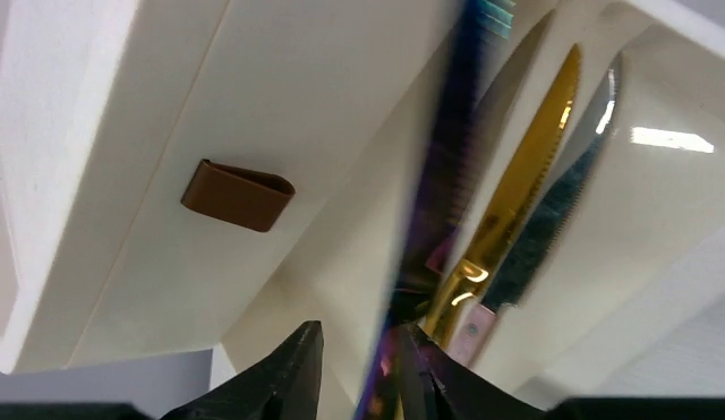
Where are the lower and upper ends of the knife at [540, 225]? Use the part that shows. [461, 363] and [634, 60]
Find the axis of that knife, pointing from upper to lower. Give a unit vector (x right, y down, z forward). (-0.39, 0.90, 0.20)
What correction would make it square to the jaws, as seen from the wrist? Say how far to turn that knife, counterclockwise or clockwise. Turn it 27° counterclockwise
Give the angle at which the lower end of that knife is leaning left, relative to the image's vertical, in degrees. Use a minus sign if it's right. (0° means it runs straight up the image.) 30
